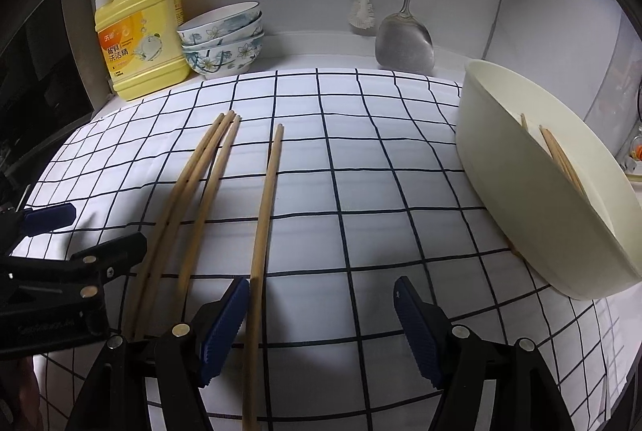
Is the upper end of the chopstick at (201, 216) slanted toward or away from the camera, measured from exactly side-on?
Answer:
Away
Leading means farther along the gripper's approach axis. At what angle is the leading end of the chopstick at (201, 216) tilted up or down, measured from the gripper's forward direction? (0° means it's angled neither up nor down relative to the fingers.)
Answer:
41° up
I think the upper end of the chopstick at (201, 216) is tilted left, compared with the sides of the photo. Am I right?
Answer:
No
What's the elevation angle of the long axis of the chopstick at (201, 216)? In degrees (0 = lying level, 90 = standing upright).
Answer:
0°
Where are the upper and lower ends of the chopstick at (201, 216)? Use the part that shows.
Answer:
(240, 116) and (177, 321)
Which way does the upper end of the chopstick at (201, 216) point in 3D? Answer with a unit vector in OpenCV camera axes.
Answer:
x=-0.01, y=-0.81, z=0.59
